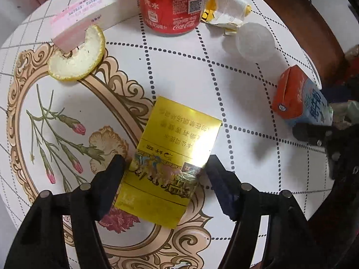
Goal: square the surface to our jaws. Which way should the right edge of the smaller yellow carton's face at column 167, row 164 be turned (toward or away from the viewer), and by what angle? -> turn it 1° away from the viewer
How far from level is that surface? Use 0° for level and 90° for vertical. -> 2°
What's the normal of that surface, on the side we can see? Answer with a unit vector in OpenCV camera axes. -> x=0.10, y=-0.07, z=-0.99
